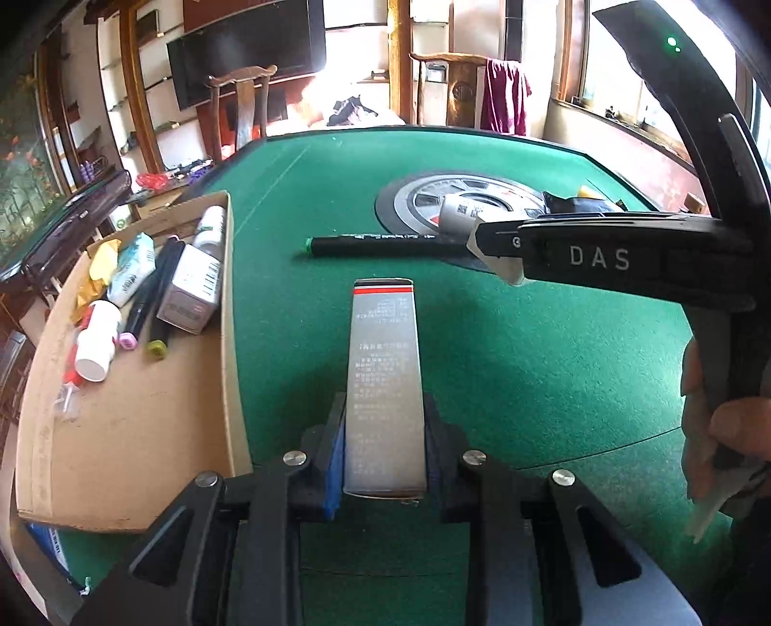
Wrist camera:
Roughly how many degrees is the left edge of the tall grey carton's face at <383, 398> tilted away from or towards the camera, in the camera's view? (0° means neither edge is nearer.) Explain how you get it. Normal (right, down, forward): (-0.03, -0.64, -0.77)
Result: 3° away from the camera.
